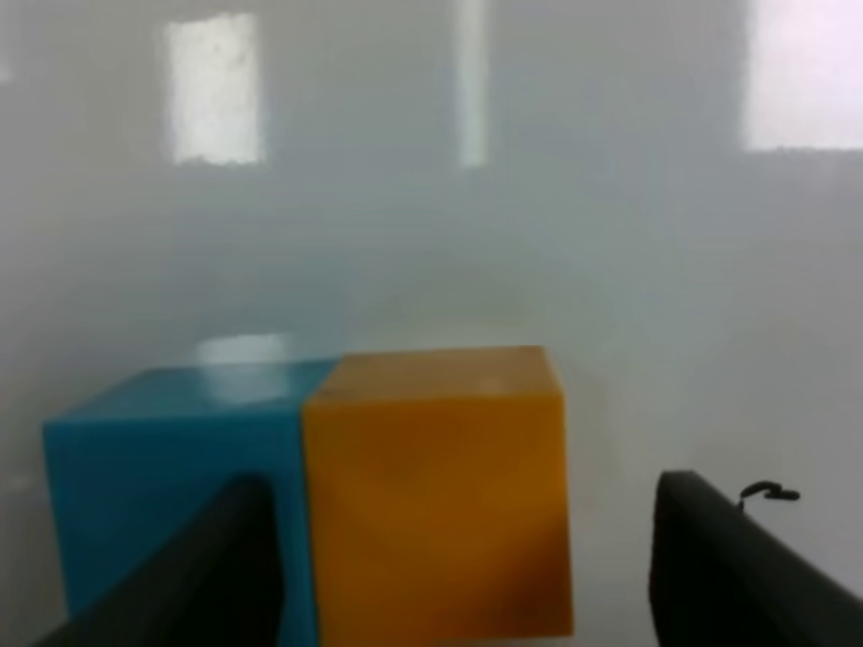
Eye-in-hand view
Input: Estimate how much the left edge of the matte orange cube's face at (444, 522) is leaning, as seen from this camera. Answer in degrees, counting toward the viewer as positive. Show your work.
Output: Normal (right, down, forward): x=0.00, y=0.13, z=-0.99
Result: 1
